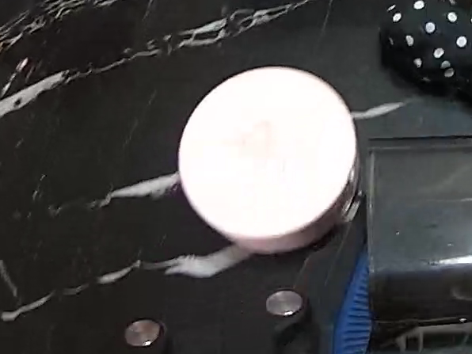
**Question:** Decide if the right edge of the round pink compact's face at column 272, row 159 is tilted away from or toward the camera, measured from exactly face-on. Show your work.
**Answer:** Normal (right, down, forward): [-0.29, -0.35, -0.89]
Result: Toward the camera

